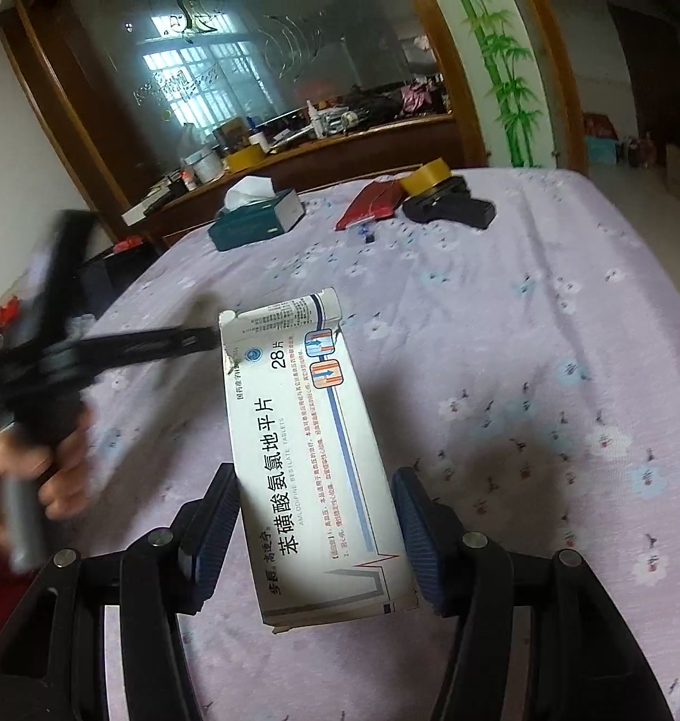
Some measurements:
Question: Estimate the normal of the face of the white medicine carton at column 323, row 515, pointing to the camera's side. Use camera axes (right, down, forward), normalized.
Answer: (-0.01, -0.57, -0.82)

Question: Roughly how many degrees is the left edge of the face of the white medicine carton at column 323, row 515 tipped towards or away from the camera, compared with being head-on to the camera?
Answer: Away by 3°.

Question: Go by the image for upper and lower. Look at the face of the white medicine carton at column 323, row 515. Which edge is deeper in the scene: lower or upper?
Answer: Upper.

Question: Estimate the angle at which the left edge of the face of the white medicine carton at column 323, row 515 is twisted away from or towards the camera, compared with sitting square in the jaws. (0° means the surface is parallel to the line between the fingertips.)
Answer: Away by 4°.

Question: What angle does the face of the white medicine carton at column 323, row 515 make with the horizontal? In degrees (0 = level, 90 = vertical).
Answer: 21°.

